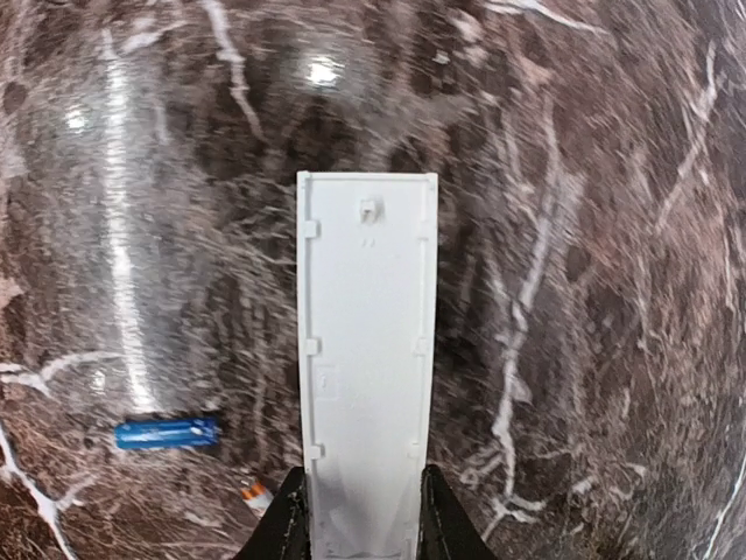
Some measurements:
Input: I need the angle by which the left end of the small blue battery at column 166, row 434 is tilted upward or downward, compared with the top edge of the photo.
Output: 4 degrees downward
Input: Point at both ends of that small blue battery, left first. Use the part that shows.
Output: column 115, row 436 and column 217, row 430
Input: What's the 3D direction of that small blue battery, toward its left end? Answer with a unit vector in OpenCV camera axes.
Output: x=-0.97, y=0.12, z=-0.21
